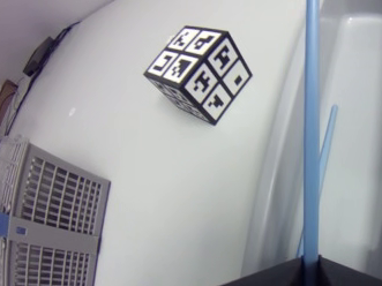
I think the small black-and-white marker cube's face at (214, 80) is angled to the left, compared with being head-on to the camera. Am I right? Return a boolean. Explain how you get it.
Normal (right, down, forward): x=0.60, y=0.37, z=-0.71
Result: False
